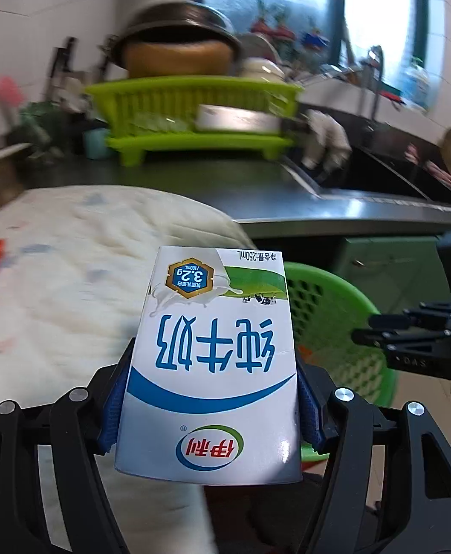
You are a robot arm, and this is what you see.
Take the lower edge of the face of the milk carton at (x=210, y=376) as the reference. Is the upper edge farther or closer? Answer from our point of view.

Farther

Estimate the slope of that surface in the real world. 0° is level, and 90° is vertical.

6 degrees

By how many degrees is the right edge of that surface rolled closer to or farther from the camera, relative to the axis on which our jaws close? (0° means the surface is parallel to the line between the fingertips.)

0 degrees

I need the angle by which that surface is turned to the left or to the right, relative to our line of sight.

Right by 1 degree

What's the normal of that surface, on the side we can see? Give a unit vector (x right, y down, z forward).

[0.05, -0.64, -0.77]

